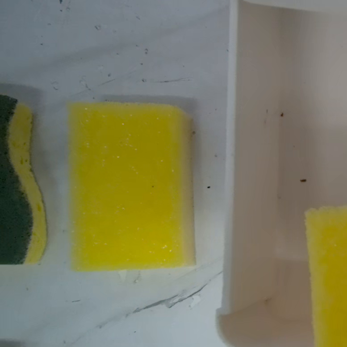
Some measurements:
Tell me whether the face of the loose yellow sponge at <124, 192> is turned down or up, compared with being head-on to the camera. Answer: up
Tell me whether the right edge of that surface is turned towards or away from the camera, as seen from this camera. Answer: towards
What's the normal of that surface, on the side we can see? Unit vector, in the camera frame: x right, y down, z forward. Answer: (-0.47, -0.24, -0.85)
